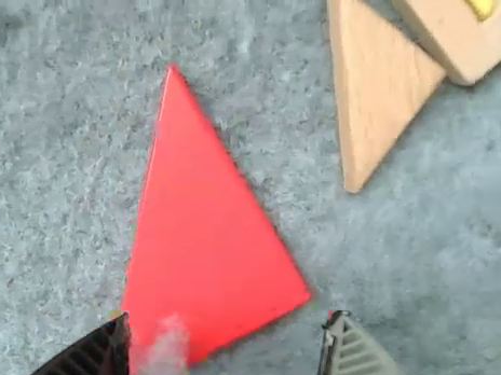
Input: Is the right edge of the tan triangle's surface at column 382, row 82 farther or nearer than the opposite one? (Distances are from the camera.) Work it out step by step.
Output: Normal (right, down, forward): (0.20, 0.18, -0.96)
Result: farther
